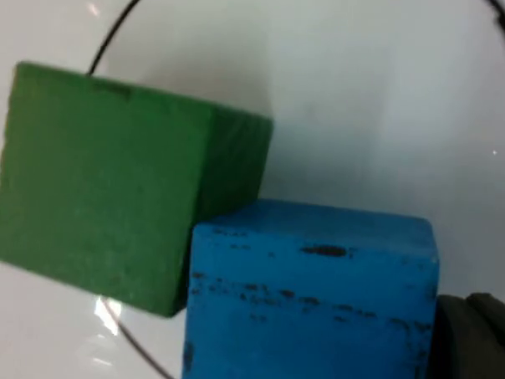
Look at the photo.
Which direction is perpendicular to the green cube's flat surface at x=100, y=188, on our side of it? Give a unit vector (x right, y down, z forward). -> (-0.32, 0.02, -0.95)
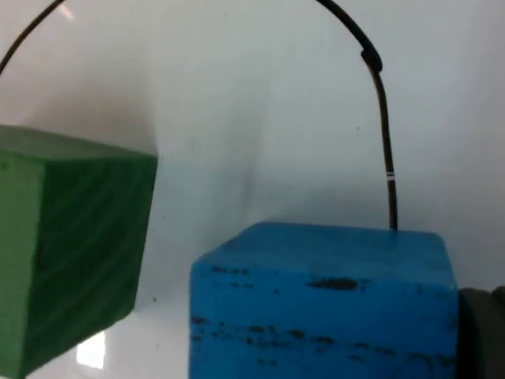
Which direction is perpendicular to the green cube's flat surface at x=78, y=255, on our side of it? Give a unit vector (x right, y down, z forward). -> (0.94, 0.18, -0.30)
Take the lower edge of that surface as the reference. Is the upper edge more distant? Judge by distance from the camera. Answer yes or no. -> No
